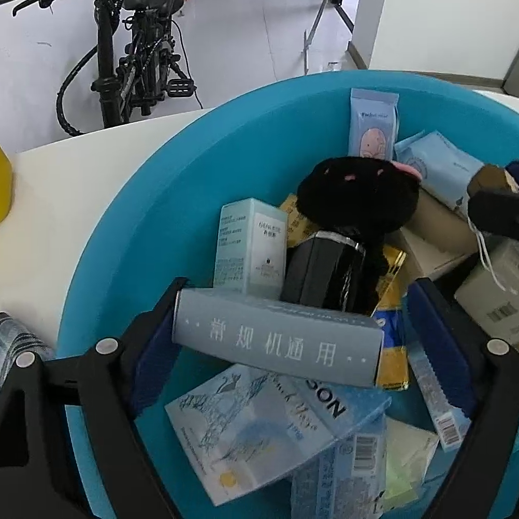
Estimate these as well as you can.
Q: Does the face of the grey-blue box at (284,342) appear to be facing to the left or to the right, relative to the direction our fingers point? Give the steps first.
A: Normal (right, down, forward): x=-0.25, y=-0.19, z=-0.95
Fingers: x=0.11, y=-0.45, z=0.89
Result: left
